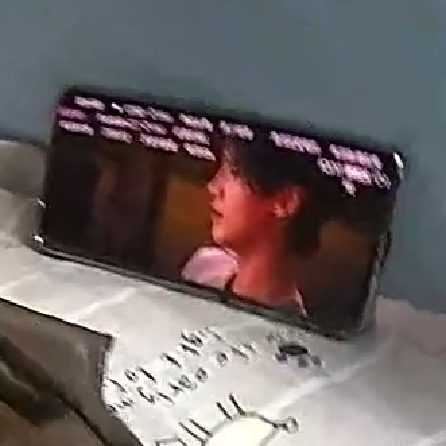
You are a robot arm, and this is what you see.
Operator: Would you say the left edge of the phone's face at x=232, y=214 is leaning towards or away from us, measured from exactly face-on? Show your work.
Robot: Normal (right, down, forward): [-0.46, 0.10, -0.88]
Result: away from us
